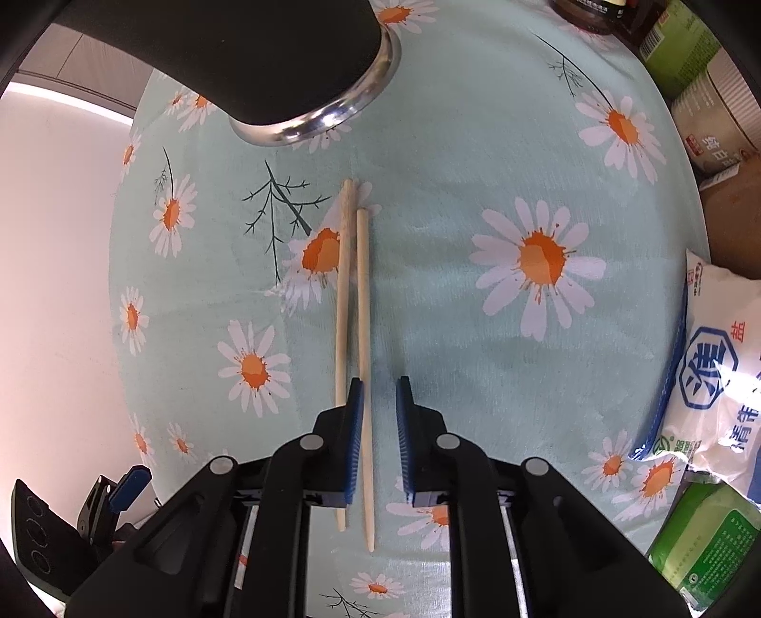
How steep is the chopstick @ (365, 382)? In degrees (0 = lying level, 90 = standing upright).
1°.
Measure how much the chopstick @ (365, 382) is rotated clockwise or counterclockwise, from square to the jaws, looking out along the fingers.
CCW by 1°.
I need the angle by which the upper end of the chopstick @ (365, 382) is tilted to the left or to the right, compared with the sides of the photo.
Left by 1°.
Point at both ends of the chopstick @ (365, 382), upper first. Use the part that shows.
(363, 209) and (371, 552)
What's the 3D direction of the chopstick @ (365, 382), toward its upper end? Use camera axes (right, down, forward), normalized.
x=-0.01, y=-1.00, z=-0.05
